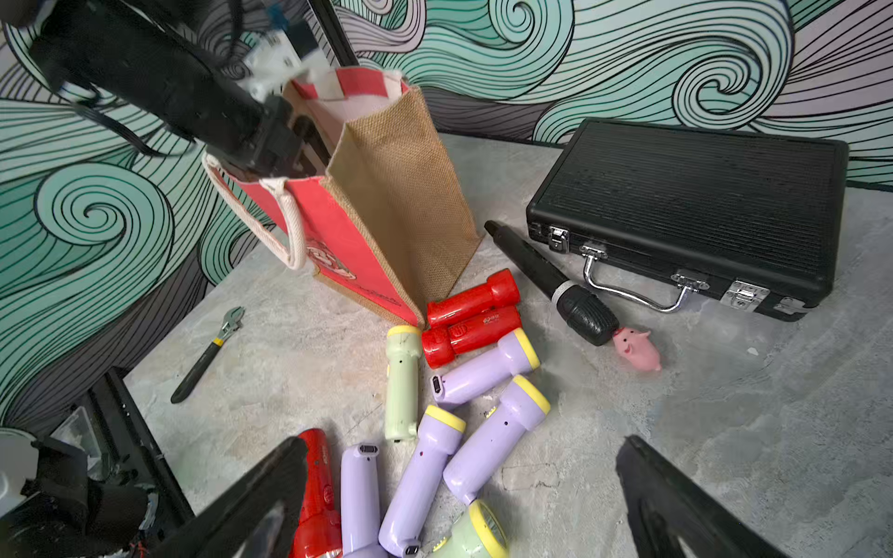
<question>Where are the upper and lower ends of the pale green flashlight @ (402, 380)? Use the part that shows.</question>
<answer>(404, 325) and (400, 440)</answer>
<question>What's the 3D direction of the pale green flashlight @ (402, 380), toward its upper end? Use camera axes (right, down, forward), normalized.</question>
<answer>(-0.04, -0.86, 0.50)</answer>
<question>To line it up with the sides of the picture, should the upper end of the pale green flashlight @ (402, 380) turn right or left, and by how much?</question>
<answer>Turn it 2 degrees left</answer>
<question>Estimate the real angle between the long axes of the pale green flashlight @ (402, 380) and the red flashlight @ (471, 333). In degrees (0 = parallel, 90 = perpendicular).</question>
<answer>76 degrees</answer>
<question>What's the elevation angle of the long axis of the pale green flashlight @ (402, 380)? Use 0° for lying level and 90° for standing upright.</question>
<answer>6 degrees</answer>
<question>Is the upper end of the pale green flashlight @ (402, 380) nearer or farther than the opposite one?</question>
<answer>Farther</answer>
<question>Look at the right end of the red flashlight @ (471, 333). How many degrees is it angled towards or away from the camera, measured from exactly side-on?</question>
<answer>6 degrees towards the camera</answer>
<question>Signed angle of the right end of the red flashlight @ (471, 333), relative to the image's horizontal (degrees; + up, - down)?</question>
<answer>23</answer>
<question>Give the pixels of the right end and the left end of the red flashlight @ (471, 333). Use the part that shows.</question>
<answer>(518, 313) and (424, 354)</answer>
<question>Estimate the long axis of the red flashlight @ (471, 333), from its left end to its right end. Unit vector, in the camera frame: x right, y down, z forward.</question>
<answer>(0.91, -0.39, -0.12)</answer>
